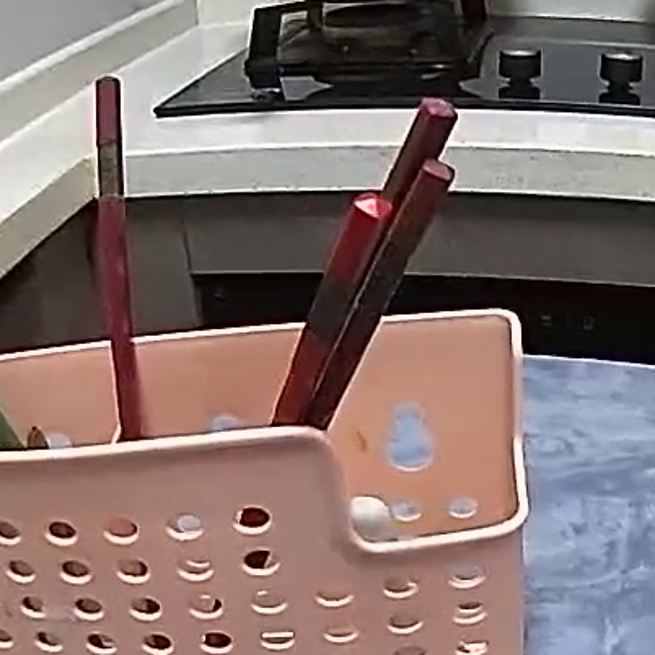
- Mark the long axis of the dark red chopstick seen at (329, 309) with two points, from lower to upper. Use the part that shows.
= (282, 426) and (378, 193)
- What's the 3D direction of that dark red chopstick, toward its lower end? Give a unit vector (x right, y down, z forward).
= x=-0.28, y=0.69, z=0.67
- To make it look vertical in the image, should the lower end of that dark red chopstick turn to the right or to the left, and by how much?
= turn it 22 degrees right
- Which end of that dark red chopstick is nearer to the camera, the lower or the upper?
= upper
